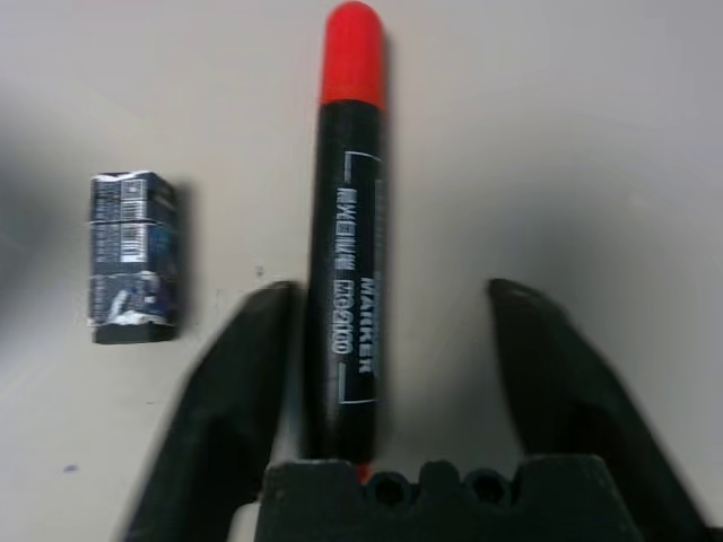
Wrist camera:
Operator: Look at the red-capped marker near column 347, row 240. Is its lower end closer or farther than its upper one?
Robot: closer
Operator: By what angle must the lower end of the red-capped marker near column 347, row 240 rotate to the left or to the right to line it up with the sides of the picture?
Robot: turn it to the right by 2 deg
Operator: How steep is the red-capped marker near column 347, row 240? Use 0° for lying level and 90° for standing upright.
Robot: 1 deg
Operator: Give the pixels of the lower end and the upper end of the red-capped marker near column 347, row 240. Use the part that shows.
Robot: column 339, row 464 and column 355, row 1
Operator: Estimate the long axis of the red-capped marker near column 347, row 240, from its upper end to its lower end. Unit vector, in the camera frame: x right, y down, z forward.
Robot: x=-0.03, y=0.99, z=-0.15
